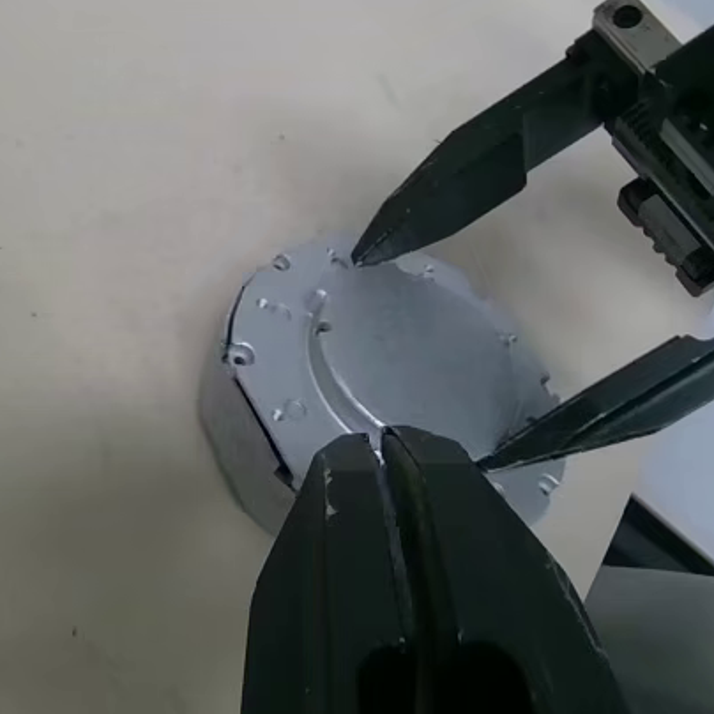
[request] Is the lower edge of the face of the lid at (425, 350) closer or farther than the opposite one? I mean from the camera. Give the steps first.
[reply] Normal (right, down, forward): x=0.44, y=-0.55, z=-0.71
Result: closer
